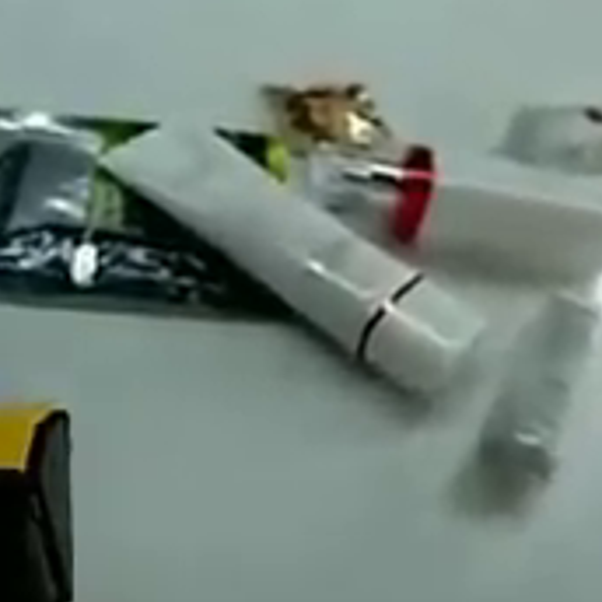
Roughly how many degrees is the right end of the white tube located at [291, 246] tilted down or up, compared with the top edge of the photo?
down by 37 degrees
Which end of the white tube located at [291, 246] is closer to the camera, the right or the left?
right
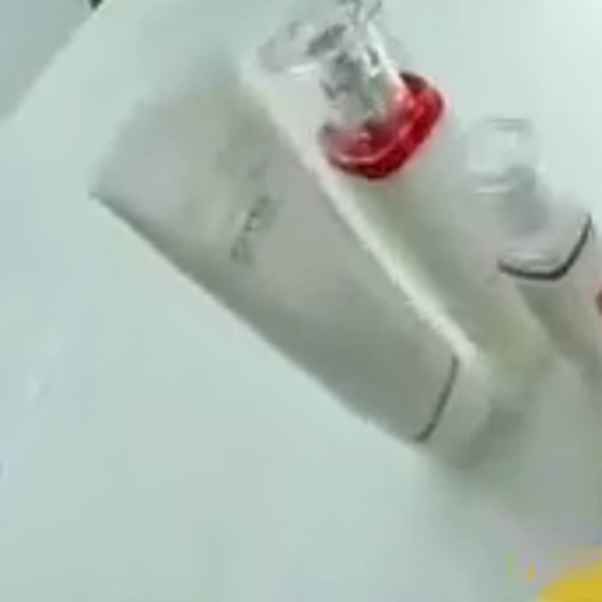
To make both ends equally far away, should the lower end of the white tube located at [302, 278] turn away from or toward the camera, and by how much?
turn it toward the camera by 37 degrees
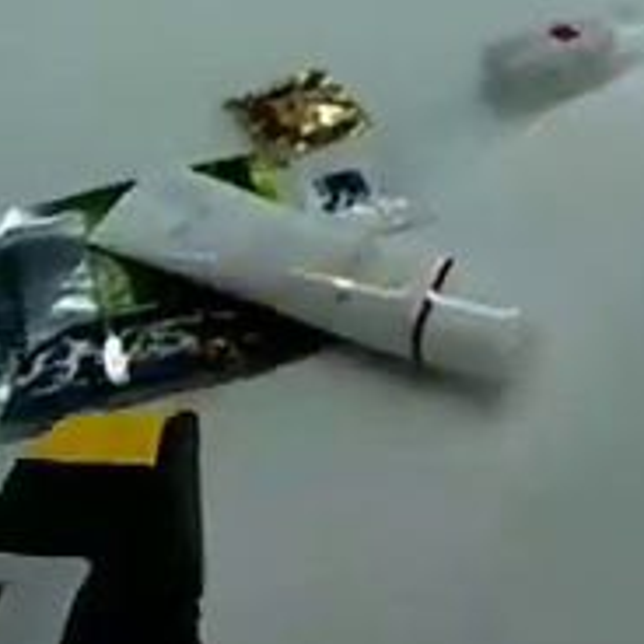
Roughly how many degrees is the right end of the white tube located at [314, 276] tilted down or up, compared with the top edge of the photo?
down by 21 degrees
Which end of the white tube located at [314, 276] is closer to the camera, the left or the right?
right
